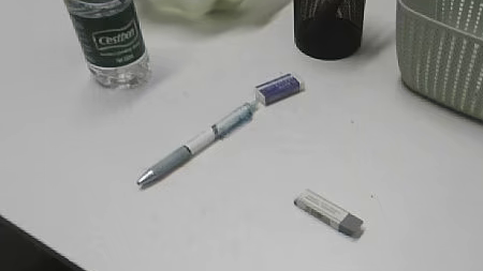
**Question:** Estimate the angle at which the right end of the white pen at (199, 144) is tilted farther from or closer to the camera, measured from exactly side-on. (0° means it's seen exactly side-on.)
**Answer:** 25° farther from the camera.

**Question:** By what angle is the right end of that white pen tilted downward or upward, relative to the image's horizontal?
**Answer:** 34° upward.

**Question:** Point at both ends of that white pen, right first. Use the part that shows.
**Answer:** (258, 104) and (138, 185)

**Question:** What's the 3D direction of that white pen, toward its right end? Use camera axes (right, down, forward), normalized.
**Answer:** (0.71, -0.52, 0.48)

